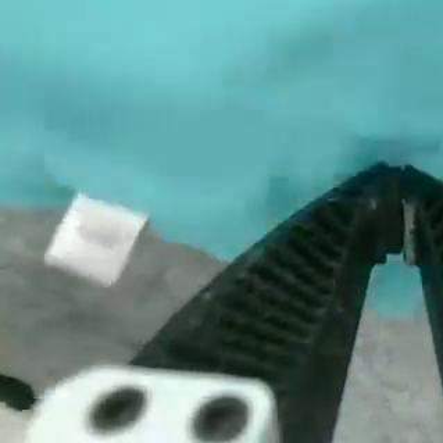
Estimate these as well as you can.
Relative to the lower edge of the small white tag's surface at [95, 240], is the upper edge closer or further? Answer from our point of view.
Closer
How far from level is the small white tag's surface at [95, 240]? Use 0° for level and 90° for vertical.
2°
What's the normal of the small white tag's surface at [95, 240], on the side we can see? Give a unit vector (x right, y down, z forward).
(-0.28, 0.66, -0.70)
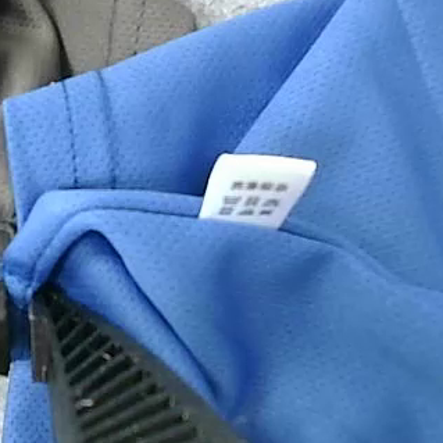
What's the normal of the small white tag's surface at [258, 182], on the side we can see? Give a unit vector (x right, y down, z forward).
(0.06, 0.83, -0.55)
